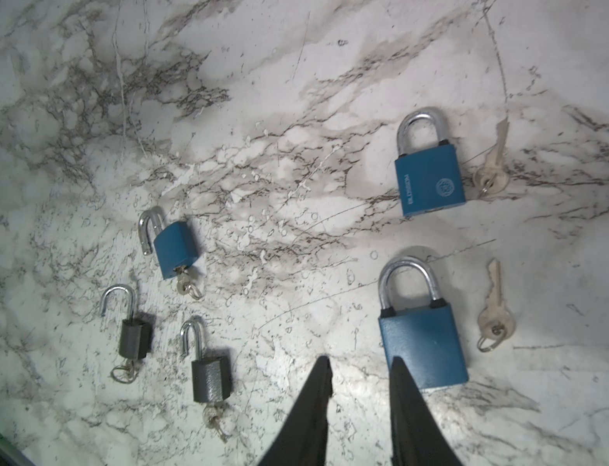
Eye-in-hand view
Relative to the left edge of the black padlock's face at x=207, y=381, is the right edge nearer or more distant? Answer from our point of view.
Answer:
nearer
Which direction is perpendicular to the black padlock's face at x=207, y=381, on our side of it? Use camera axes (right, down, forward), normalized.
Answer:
x=-0.50, y=-0.08, z=-0.86
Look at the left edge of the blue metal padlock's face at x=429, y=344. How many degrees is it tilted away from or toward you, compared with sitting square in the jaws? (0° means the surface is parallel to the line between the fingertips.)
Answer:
19° away
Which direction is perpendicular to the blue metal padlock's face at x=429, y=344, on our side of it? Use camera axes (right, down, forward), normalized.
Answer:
x=-0.51, y=-0.11, z=-0.85
